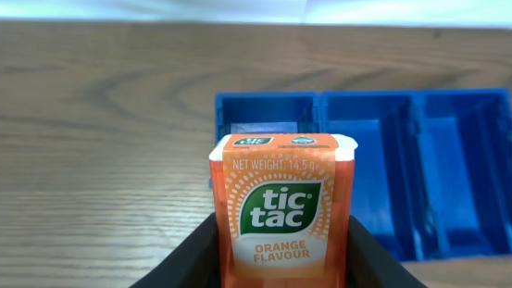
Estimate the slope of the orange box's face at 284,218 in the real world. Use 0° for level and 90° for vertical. 27 degrees
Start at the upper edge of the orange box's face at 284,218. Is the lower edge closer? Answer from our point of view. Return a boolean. false
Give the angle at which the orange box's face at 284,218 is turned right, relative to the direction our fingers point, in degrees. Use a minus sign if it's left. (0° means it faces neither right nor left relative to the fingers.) 2
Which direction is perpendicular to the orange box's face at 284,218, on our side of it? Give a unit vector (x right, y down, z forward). x=-0.10, y=0.25, z=-0.96
